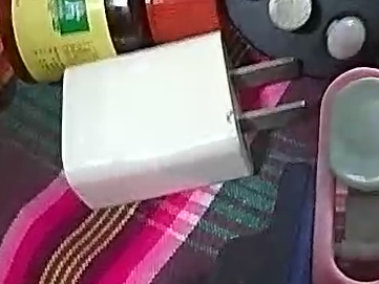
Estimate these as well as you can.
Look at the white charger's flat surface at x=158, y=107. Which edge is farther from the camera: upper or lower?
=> Upper
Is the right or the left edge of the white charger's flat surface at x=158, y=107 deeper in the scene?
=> Left
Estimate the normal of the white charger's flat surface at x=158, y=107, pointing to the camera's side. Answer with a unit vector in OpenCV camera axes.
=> (-0.25, -0.49, -0.83)
